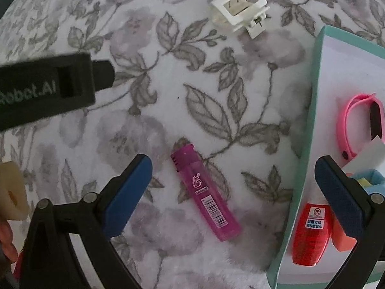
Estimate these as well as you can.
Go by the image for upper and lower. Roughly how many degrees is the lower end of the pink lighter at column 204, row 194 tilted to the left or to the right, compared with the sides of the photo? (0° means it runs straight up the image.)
to the right by 30°

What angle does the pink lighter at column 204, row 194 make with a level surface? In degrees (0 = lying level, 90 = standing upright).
1°

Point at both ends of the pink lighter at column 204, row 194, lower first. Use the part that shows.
column 232, row 238 and column 180, row 148

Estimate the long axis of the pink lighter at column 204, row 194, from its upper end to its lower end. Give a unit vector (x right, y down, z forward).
(0.44, 0.87, -0.21)

